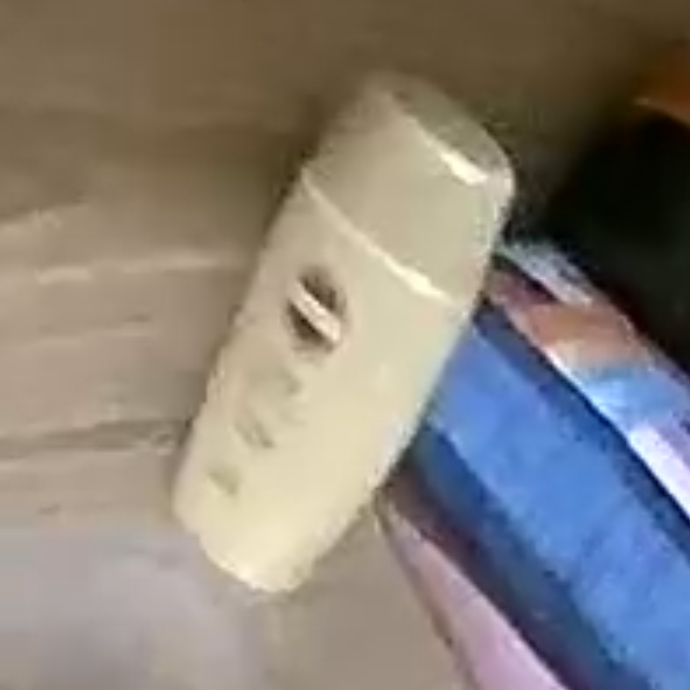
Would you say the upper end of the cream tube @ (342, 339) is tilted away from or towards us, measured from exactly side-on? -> towards us
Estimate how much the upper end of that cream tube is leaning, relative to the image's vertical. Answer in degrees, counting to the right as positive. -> 25
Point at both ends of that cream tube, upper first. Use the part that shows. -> (448, 95) and (224, 579)
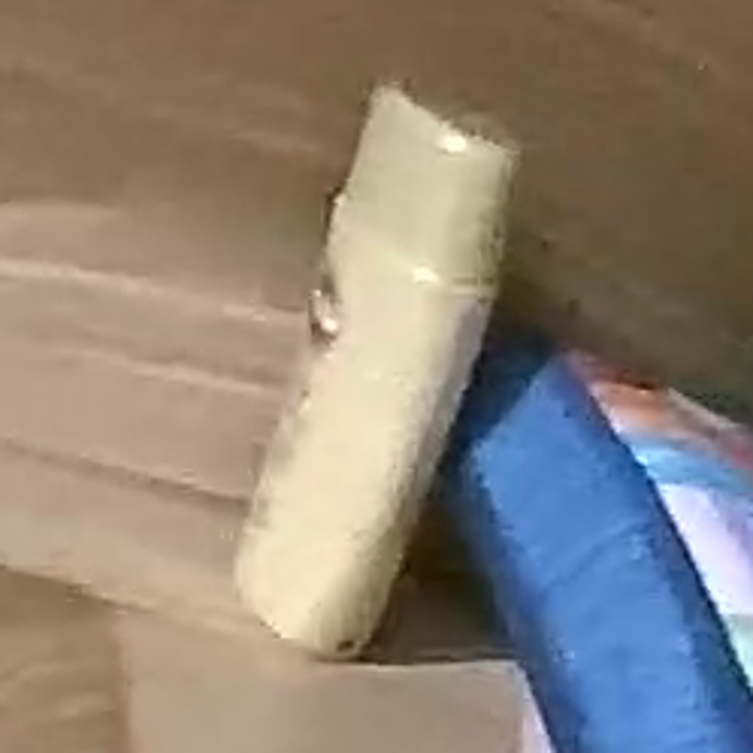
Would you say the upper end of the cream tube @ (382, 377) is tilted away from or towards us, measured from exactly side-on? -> towards us
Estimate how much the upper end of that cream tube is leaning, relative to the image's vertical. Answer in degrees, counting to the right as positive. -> 17
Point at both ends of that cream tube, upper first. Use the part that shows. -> (454, 111) and (295, 642)
